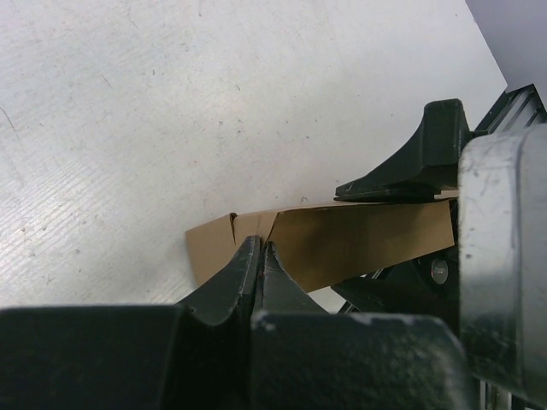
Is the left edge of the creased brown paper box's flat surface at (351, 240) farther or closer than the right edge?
Closer.
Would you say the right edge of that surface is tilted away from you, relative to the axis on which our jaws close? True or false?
True.
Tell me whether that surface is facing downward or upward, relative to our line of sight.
Down.
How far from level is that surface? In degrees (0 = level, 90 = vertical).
10°.
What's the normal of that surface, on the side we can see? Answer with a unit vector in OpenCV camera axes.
[0.47, 0.08, -0.88]
